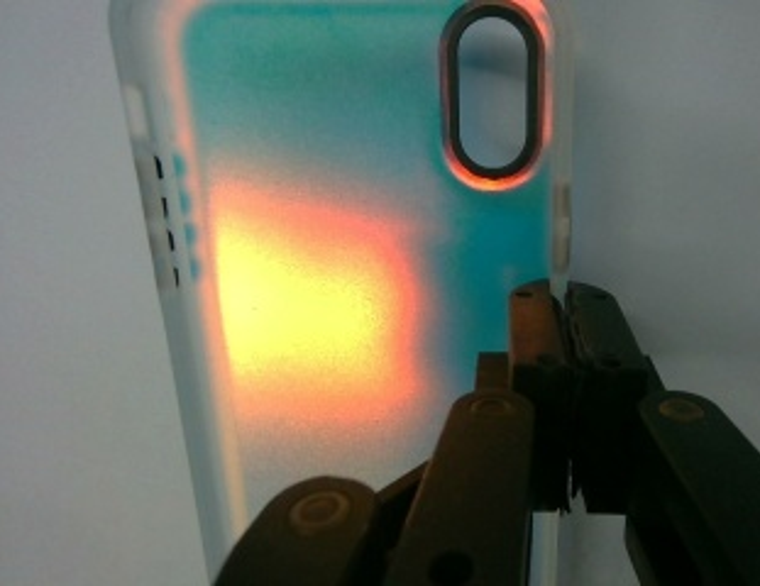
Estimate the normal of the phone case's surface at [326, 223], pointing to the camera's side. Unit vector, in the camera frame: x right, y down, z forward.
x=-0.34, y=0.25, z=-0.91
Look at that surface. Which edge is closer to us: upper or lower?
the upper edge
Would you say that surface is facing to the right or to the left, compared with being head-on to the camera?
to the left
